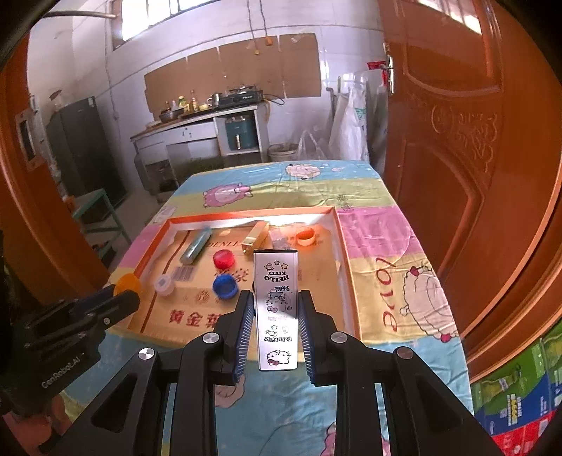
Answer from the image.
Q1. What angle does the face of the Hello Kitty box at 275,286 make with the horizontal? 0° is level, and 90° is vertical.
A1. 44 degrees

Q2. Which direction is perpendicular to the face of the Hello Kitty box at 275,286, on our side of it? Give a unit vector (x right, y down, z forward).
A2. [0.01, -0.16, -0.99]

